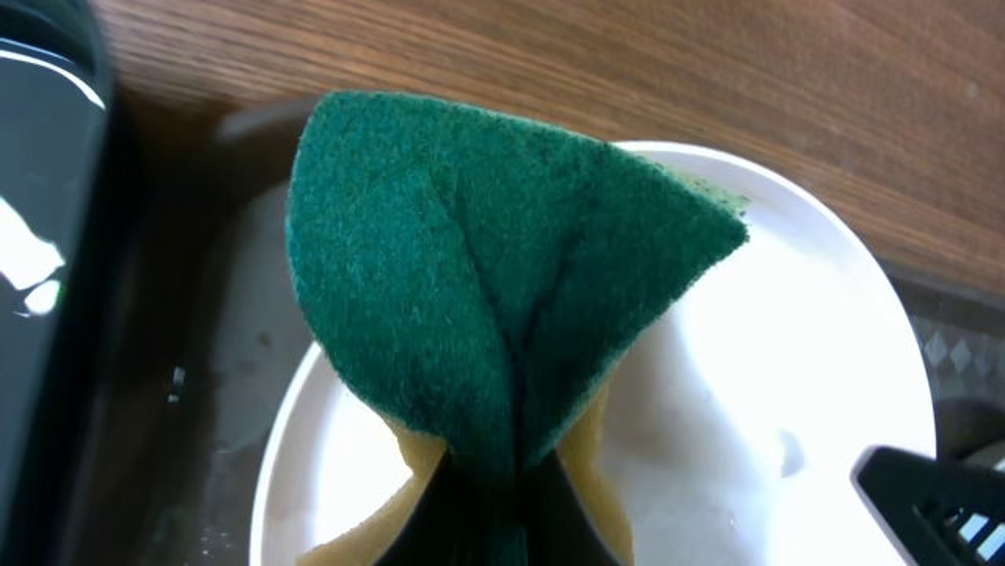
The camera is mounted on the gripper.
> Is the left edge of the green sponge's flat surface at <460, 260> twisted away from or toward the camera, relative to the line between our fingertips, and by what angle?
3° away from the camera
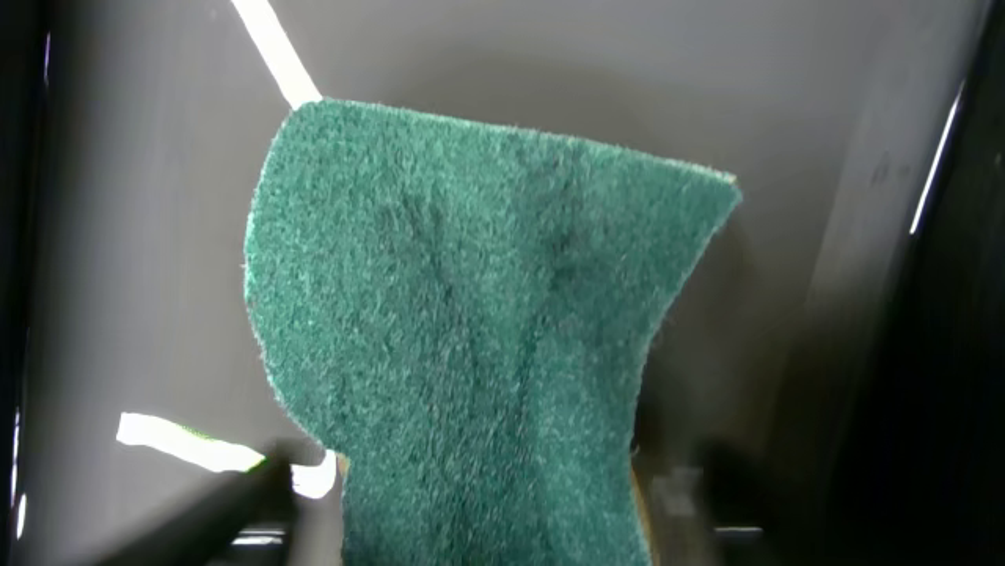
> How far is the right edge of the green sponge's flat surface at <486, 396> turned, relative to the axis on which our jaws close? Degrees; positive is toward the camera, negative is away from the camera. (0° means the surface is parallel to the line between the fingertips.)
2
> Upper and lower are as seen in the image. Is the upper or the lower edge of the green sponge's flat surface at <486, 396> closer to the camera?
the upper edge
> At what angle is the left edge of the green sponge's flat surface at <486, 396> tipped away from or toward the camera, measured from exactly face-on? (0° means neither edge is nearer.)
4° away from the camera
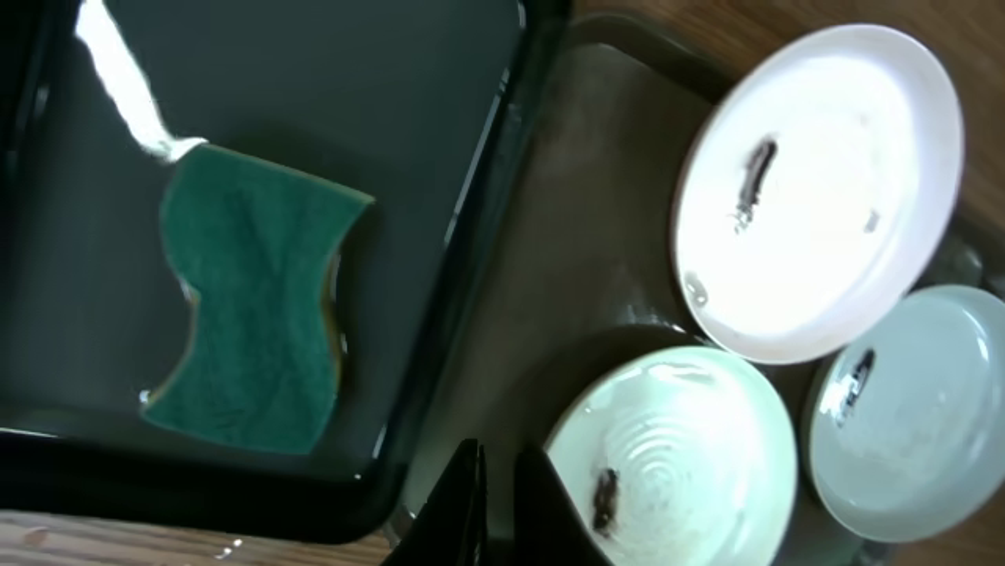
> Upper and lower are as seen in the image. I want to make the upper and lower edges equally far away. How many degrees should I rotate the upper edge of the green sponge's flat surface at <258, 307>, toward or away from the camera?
turn it 15° away from the camera
